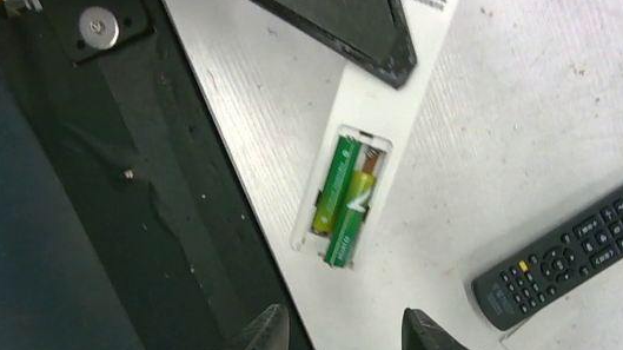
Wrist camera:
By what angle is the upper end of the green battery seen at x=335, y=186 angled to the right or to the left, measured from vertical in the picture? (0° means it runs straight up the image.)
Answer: To the right by 18 deg.
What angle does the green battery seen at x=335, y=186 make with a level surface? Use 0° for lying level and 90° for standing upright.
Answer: 7 deg.
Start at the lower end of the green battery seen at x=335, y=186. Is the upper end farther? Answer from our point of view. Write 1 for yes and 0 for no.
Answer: 0
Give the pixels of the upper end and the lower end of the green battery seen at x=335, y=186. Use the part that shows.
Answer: x=351, y=138 and x=320, y=234
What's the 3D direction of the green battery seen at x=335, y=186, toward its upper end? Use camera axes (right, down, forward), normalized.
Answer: x=0.29, y=-0.94, z=-0.19
